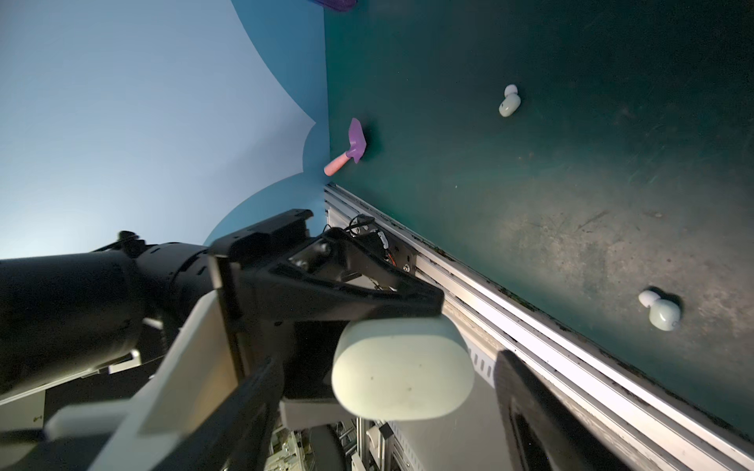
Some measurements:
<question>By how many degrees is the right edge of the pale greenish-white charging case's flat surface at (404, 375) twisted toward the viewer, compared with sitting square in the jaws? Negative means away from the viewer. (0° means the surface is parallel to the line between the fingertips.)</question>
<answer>4</answer>
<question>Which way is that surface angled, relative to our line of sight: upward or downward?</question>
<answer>downward</answer>
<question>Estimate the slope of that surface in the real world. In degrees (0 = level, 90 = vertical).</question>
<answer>54°</answer>
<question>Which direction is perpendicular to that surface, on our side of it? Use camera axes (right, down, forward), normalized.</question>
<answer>(-0.08, 0.08, -0.99)</answer>
